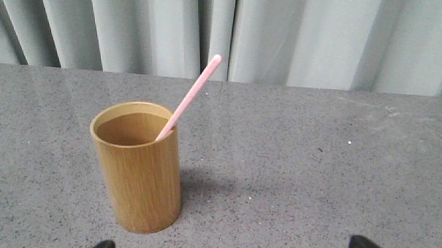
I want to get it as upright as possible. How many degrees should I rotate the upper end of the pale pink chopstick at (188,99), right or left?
turn it 30° left

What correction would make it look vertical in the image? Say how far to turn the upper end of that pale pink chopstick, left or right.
turn it 36° left

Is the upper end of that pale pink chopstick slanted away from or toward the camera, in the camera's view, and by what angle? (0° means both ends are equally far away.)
37° toward

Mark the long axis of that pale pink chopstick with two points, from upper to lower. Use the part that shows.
(219,55) and (157,141)

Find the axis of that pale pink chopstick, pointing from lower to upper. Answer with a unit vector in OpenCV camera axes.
x=0.53, y=-0.61, z=-0.59

